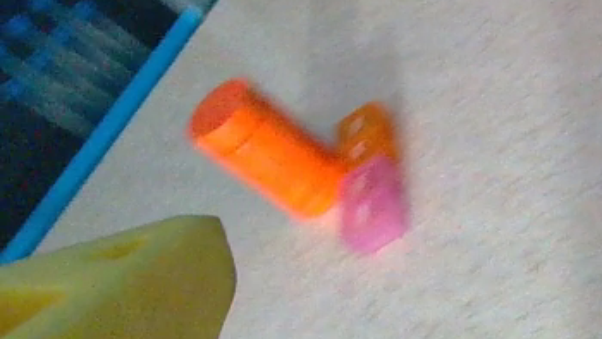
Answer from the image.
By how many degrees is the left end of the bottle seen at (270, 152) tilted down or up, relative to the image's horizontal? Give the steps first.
Ends: left (203, 101); right (335, 202)
Result: 37 degrees up.
